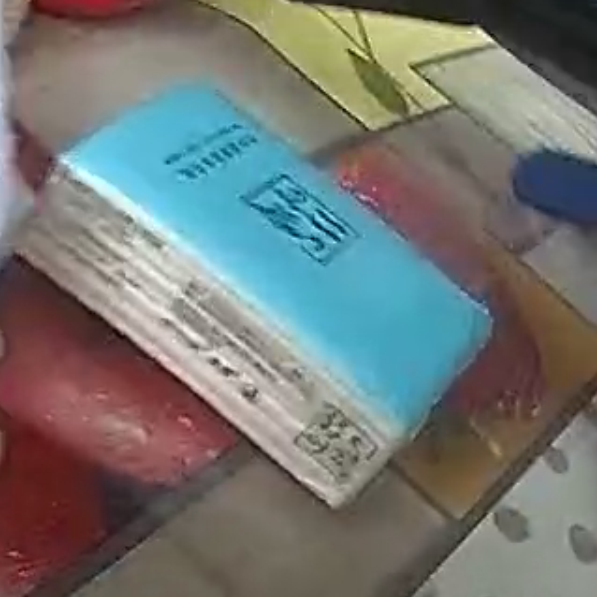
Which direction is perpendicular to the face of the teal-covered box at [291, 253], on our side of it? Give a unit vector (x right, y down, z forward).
x=0.46, y=-0.64, z=-0.62
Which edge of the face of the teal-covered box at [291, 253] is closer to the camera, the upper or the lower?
the lower edge
